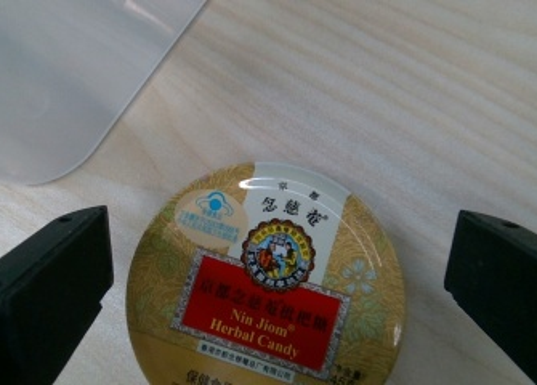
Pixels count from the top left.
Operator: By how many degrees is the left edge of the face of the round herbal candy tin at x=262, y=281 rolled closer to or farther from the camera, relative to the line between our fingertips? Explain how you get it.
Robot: Normal (right, down, forward): [0.03, -0.12, -0.99]
Line between the fingertips: [1.00, 0.01, 0.08]
Result: 3° farther from the camera
